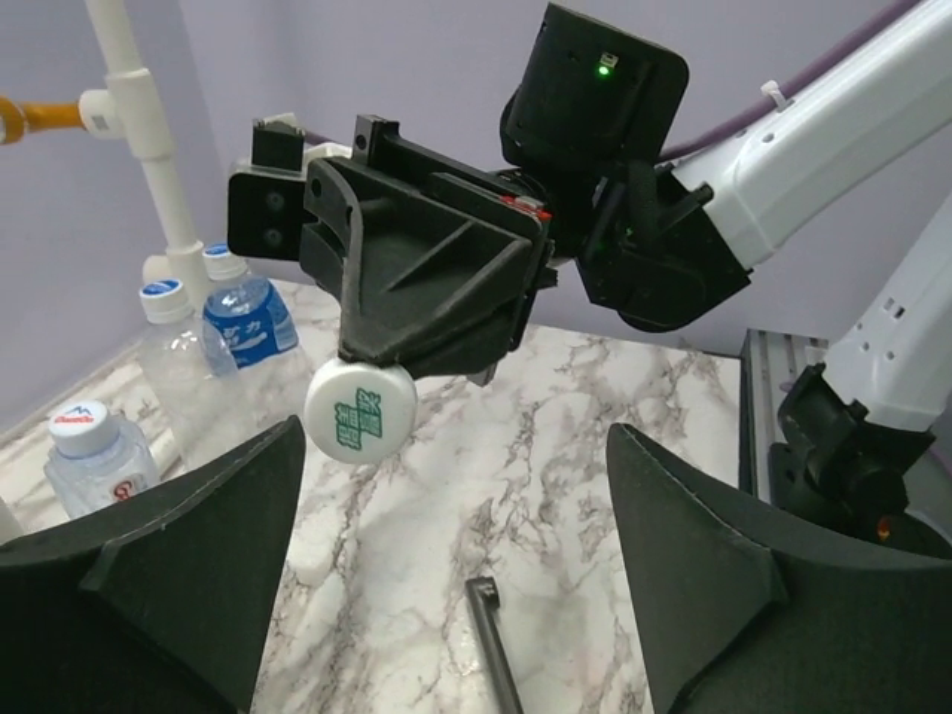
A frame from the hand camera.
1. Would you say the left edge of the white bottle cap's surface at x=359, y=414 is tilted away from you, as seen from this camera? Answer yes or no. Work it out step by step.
Normal (right, down, forward): x=-0.07, y=0.30, z=-0.95
Result: Yes.
